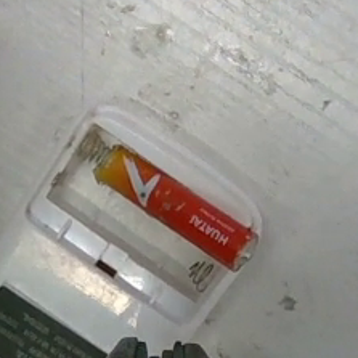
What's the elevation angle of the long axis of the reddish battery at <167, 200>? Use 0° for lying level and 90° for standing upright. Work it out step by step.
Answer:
Ends: right <249, 256>; left <84, 143>
Axis, left to right (right, down, forward): (0.80, 0.54, -0.25)
Up: (-0.10, 0.06, -0.99)
Result: 12 degrees
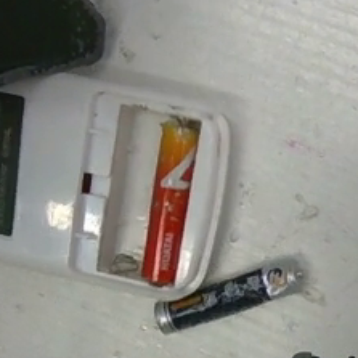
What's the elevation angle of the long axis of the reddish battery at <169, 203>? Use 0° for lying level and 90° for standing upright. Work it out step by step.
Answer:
Ends: upper <182, 119>; lower <157, 286>
Axis, lower to upper (right, down, forward): (0.16, -0.99, -0.02)
Up: (-0.29, 0.06, -0.96)
Result: 5 degrees
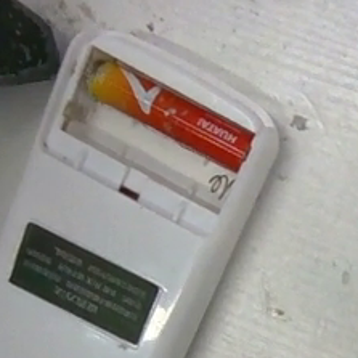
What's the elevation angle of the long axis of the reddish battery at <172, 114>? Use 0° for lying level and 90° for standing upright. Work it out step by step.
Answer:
Ends: left <90, 71>; right <247, 154>
Axis, right to left (right, down, forward): (-0.82, -0.42, 0.38)
Up: (-0.39, -0.06, -0.92)
Result: 0 degrees
